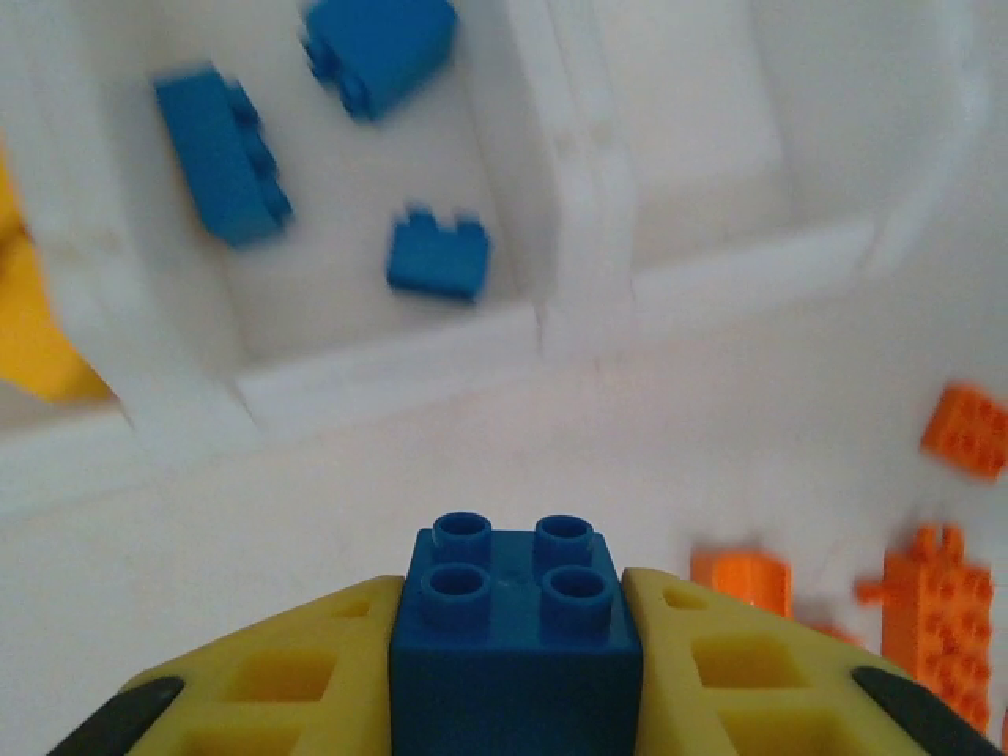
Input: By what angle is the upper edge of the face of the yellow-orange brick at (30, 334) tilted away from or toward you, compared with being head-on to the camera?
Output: 0 deg
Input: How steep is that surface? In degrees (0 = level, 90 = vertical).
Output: 3 deg
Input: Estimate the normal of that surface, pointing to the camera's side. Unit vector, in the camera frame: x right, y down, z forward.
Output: x=0.19, y=0.06, z=-0.98
